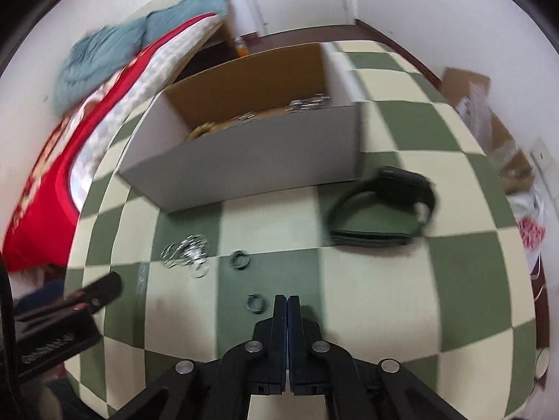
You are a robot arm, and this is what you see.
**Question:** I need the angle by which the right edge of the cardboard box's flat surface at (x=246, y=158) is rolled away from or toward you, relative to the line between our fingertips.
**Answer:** 3° away from me

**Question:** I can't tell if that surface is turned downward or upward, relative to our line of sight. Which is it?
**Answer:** downward

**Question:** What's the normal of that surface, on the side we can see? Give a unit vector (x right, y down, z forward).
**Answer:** x=0.03, y=0.87, z=-0.49

